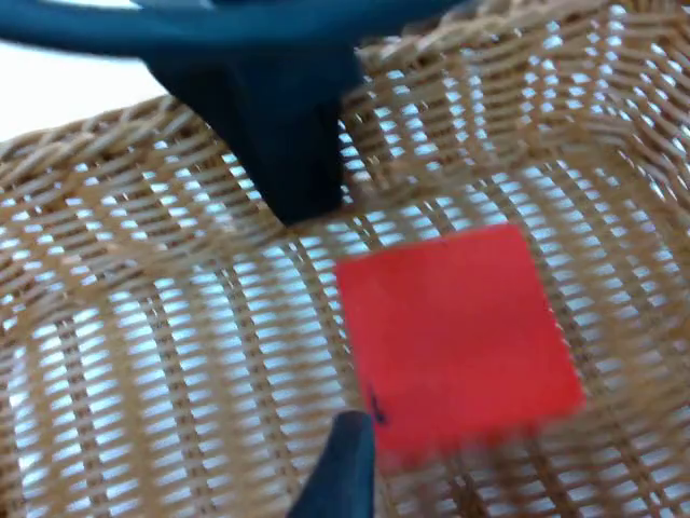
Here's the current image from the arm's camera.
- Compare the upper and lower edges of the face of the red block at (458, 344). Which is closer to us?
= the lower edge
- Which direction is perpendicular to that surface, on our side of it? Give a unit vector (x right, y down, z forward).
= x=-0.05, y=-0.38, z=-0.93
